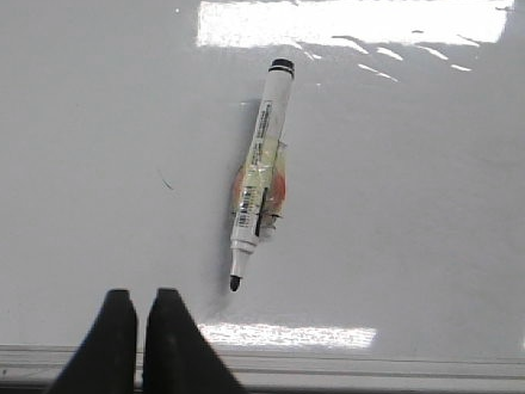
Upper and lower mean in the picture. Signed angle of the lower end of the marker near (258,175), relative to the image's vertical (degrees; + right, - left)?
-12

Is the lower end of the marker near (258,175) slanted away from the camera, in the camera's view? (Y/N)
N

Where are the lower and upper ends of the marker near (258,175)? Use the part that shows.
(232,290) and (284,59)

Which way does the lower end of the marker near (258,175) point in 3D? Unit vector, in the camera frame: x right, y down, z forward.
[-0.20, 0.93, -0.32]

